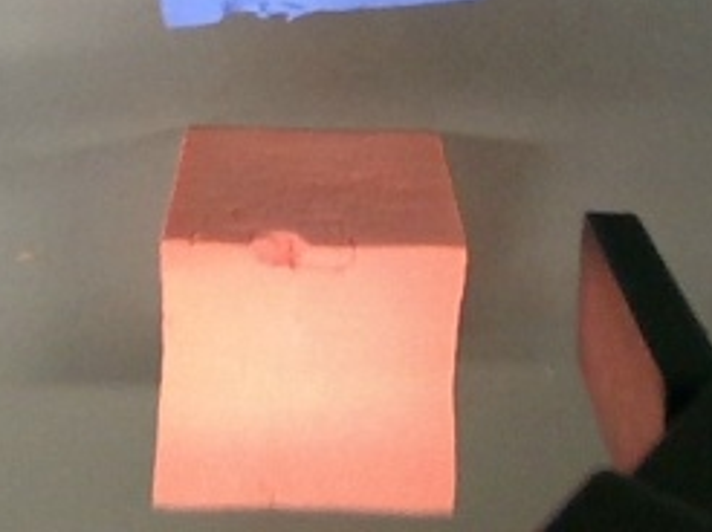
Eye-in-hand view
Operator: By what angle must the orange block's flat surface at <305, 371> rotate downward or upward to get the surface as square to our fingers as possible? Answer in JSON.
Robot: {"turn": "up", "degrees": 2}
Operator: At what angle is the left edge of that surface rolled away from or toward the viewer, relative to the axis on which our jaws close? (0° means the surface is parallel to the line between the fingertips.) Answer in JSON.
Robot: {"direction": "none", "degrees": 0}
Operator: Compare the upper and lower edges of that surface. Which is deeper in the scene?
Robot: the lower edge
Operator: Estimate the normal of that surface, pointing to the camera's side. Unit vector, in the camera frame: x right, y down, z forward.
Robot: x=0.03, y=0.46, z=-0.89
